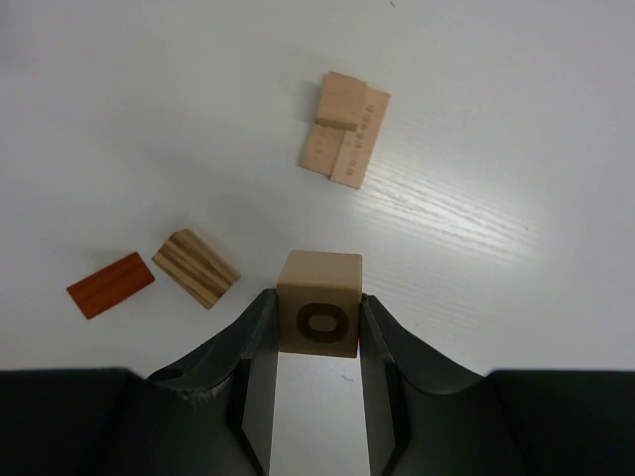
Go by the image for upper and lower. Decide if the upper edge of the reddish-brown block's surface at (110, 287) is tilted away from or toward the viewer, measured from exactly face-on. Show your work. Normal (right, down, forward): [0.54, -0.25, -0.81]
Result: Away.
